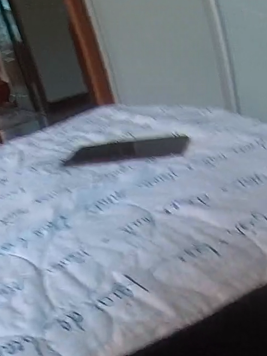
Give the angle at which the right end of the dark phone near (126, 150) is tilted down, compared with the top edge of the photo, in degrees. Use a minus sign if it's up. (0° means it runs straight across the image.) -7
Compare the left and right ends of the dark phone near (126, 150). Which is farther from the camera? left
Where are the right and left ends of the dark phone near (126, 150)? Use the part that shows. (190, 144) and (62, 159)
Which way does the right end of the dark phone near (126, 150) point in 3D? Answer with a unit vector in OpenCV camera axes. x=0.94, y=-0.10, z=-0.32
